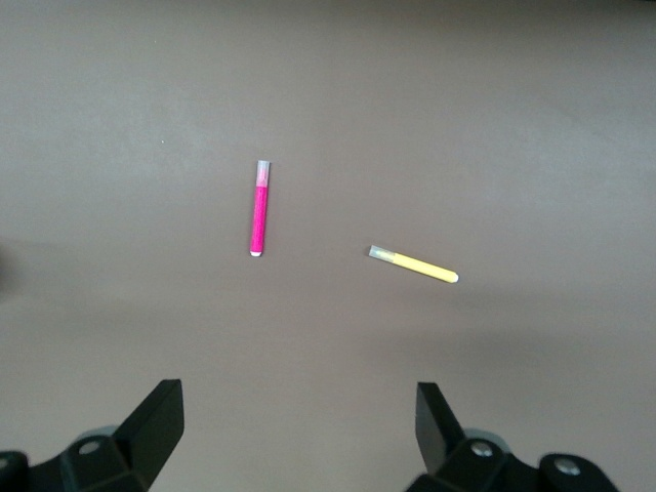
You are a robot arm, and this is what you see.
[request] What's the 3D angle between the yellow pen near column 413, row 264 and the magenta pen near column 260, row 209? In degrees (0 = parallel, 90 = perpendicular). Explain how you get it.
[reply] Ends: left column 369, row 250; right column 458, row 279
Axis, right to left (right, down, forward): x=-0.95, y=-0.31, z=-0.03
Other ends: upper column 263, row 160; lower column 256, row 256
Other axis, lower to upper: x=0.10, y=-0.99, z=-0.11
Result: 77°
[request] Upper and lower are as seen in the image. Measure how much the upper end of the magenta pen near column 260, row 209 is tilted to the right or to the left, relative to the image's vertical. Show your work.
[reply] Ends: upper column 263, row 160; lower column 256, row 256
Result: To the right by 5°
